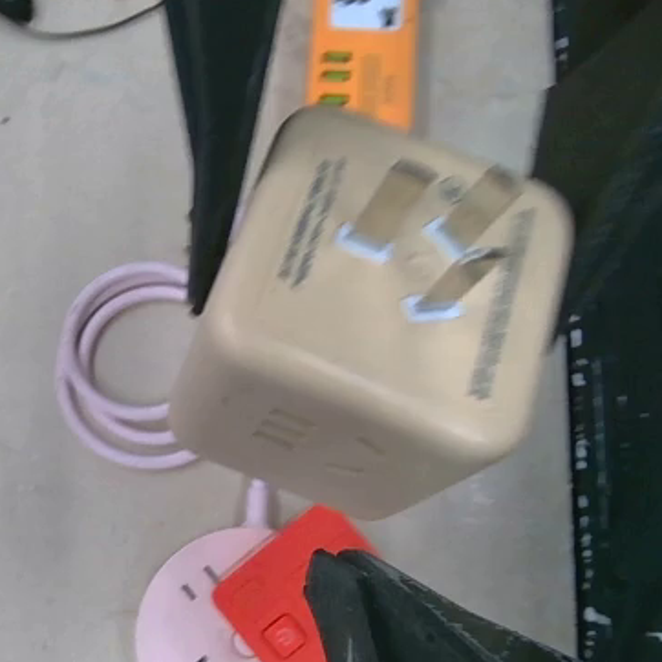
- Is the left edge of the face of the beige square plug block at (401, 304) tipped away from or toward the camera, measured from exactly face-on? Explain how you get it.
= Normal (right, down, forward): (0.31, -0.37, -0.88)
Result: Toward.
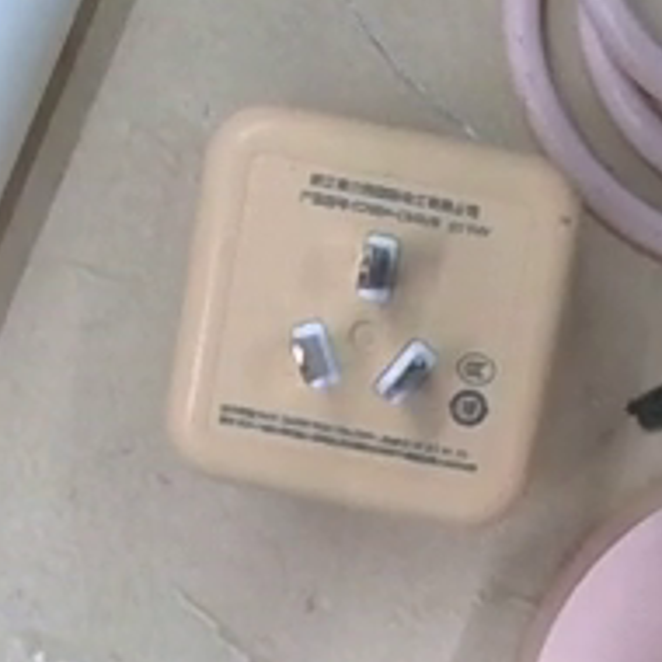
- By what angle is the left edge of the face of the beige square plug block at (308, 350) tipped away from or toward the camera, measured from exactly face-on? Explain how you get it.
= Normal (right, down, forward): (-0.10, 0.01, -1.00)
Result: Away by 6°.
